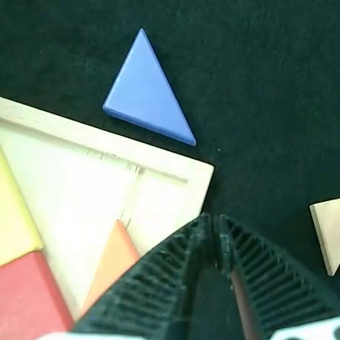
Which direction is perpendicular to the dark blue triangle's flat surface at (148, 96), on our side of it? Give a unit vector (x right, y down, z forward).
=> [-0.08, -0.23, -0.97]
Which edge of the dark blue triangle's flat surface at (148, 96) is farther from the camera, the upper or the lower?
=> Upper
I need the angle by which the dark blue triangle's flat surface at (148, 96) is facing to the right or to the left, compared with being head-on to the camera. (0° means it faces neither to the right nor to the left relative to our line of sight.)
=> 8 degrees left
